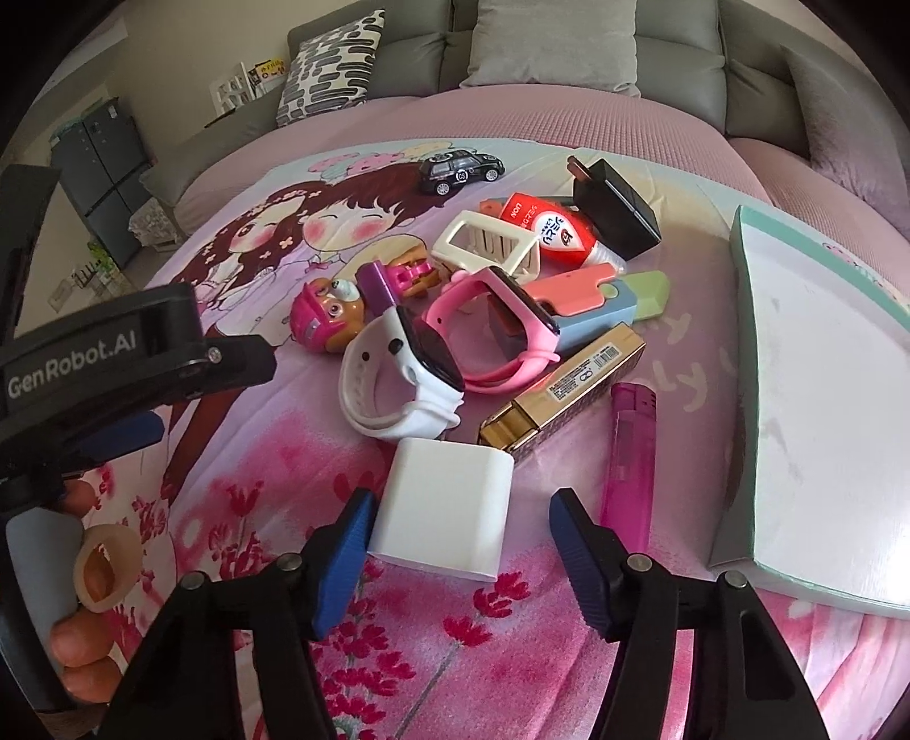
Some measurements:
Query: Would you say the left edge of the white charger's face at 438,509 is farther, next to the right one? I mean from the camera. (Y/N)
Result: Y
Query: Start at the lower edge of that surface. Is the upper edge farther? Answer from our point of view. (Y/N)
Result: Y
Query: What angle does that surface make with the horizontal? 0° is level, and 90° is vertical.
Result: 2 degrees
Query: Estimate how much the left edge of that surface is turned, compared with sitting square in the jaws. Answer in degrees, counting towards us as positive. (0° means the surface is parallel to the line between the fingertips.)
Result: -8
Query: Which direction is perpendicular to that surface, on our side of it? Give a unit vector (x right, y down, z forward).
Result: [-0.15, -0.60, -0.78]
